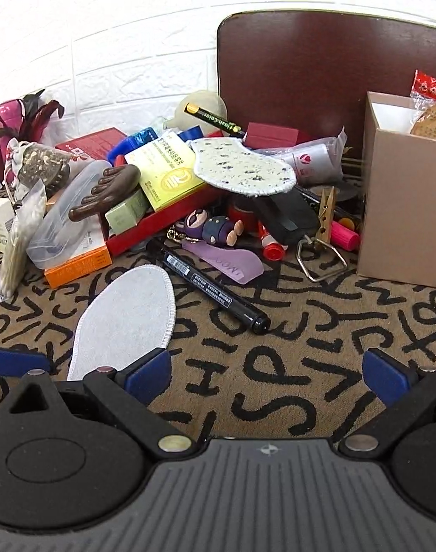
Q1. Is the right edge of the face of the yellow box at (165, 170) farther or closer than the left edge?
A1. closer

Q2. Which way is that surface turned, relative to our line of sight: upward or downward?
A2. up

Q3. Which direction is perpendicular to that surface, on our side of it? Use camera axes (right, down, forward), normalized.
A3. [-0.21, -0.53, -0.82]

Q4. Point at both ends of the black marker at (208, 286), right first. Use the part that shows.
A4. (269, 328) and (147, 242)

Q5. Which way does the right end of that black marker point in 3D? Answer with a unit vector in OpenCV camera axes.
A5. [0.64, 0.41, -0.65]

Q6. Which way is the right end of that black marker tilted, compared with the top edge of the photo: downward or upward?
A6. down

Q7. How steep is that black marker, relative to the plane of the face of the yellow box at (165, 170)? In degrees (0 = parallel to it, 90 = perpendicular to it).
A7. 11 degrees

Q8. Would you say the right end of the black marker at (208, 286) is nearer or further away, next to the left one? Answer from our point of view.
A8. nearer

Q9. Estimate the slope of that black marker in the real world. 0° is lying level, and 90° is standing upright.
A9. 1 degree

